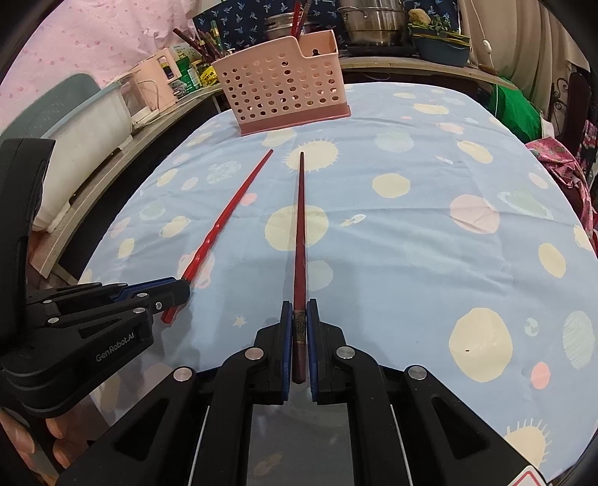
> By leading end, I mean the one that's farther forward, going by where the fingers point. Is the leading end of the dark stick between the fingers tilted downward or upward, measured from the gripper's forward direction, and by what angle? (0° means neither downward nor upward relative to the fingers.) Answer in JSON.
{"direction": "up", "degrees": 32}
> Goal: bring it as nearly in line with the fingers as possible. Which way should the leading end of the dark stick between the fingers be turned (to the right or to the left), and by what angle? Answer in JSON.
{"turn": "none", "degrees": 0}
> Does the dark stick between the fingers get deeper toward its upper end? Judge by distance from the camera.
Yes.
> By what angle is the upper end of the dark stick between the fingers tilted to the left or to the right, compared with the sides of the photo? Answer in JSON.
{"direction": "right", "degrees": 1}
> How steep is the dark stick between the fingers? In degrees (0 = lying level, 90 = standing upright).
6 degrees.
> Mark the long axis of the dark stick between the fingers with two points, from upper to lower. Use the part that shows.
x=301, y=151 and x=299, y=383
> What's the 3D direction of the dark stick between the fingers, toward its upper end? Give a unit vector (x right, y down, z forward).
x=0.01, y=-0.71, z=0.71
